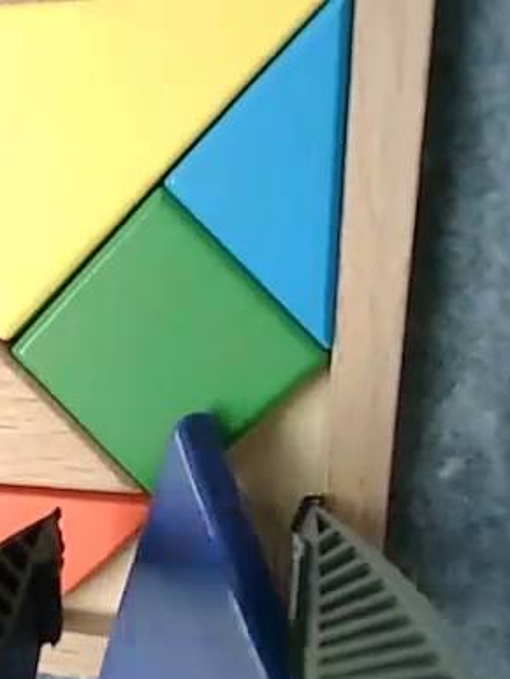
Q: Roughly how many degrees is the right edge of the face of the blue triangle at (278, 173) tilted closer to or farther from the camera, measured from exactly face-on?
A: 3° closer.
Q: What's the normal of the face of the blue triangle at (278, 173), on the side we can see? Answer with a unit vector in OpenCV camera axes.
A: (-0.08, 0.20, -0.98)
